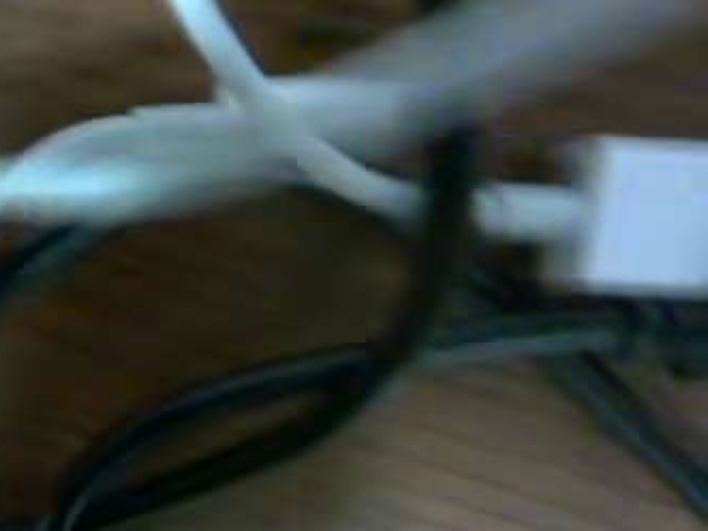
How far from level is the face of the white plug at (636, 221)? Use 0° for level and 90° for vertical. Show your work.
Normal (right, down, forward): x=0.31, y=0.10, z=-0.95
Up: x=0.32, y=0.18, z=-0.93
Result: 5°

